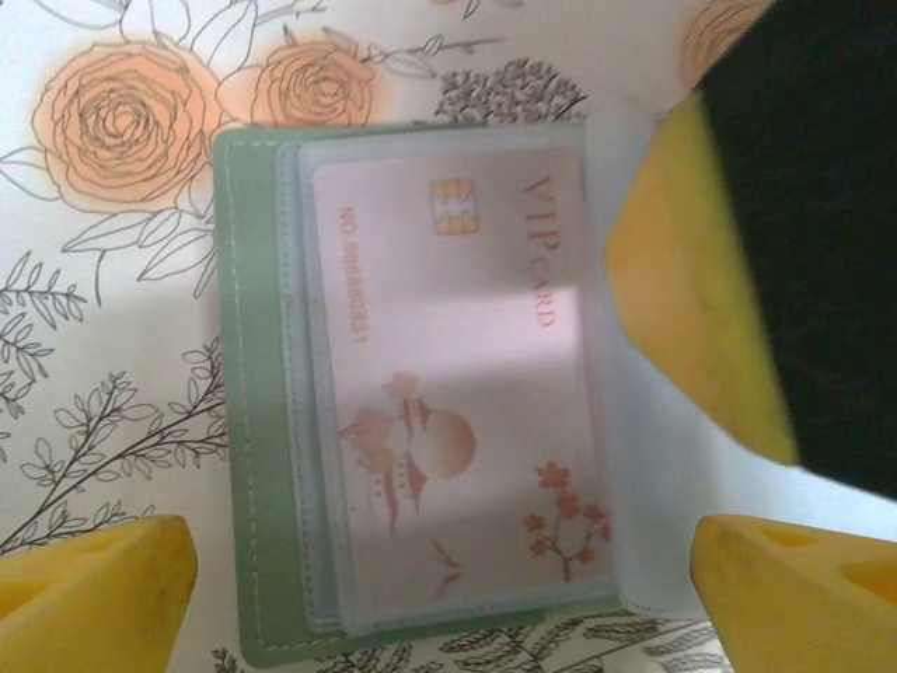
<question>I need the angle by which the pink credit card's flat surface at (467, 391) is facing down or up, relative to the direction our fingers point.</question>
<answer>33° up.</answer>
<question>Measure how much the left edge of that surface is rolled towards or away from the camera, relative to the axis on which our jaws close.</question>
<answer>5° towards.</answer>
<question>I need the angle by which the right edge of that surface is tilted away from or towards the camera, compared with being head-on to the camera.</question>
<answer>6° away.</answer>
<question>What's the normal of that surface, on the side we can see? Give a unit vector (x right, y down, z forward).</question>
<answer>x=0.07, y=-0.13, z=-0.99</answer>
